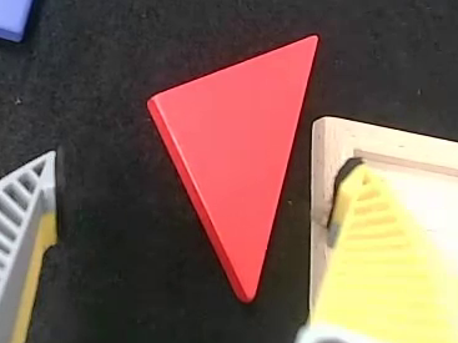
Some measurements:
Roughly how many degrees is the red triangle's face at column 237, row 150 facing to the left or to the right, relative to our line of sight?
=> 23° to the right
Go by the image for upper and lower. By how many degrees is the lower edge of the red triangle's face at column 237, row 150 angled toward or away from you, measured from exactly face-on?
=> 15° toward me
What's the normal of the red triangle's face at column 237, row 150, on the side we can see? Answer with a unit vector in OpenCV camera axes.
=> [0.37, -0.21, -0.91]
